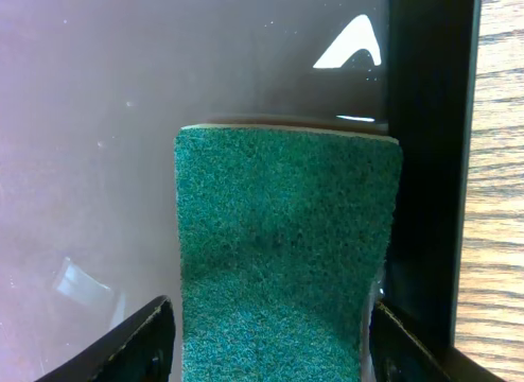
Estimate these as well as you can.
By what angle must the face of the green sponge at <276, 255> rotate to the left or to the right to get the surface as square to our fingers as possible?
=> turn it right by 4°
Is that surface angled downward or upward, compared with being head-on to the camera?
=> down
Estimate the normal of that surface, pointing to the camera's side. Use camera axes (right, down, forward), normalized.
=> x=-0.09, y=0.21, z=-0.97
